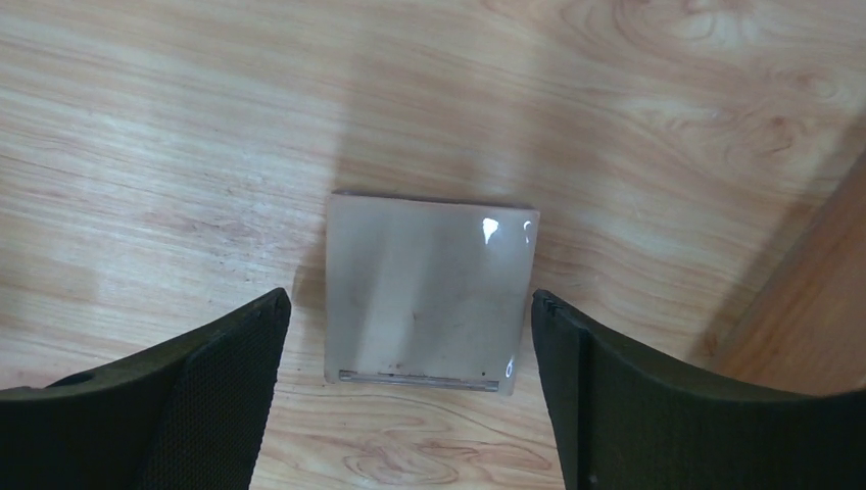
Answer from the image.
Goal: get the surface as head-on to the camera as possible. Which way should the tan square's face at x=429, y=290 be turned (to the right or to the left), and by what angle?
0 degrees
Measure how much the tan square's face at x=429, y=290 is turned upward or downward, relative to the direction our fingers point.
upward by 35 degrees
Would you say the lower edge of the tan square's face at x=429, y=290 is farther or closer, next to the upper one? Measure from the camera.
farther
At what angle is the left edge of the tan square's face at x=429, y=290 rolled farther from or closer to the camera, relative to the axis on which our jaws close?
0 degrees
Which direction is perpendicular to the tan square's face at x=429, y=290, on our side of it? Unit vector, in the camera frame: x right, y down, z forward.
(0.00, 0.26, -0.97)
